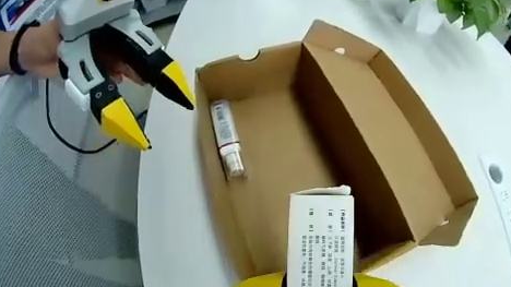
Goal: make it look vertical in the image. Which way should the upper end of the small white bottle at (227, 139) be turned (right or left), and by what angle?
Turn it 15 degrees right.

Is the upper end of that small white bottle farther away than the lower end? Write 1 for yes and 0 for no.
1

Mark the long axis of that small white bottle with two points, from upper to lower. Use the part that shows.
(217, 100) and (238, 177)

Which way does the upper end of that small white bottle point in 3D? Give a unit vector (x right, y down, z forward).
x=-0.30, y=-0.83, z=0.47

